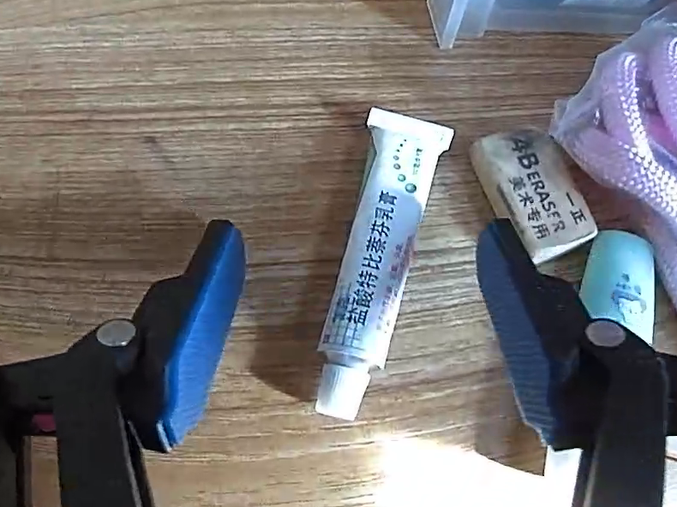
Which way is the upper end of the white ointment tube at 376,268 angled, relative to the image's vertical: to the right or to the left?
Right
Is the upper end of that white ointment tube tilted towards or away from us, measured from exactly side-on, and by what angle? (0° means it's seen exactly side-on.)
Away by 19 degrees
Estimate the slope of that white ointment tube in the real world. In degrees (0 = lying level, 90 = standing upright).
2 degrees
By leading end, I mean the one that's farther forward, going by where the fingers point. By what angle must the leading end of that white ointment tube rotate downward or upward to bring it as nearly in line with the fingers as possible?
Turn it down by 39 degrees
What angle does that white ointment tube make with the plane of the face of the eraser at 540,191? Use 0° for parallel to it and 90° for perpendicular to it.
3 degrees
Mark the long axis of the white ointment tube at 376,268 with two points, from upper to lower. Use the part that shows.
414,117 and 335,417
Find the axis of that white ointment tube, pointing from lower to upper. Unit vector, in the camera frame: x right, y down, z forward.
(0.27, -0.91, 0.31)
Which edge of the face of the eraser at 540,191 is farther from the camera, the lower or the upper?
Upper
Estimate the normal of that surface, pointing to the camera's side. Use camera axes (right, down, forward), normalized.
(0.06, -0.35, -0.93)
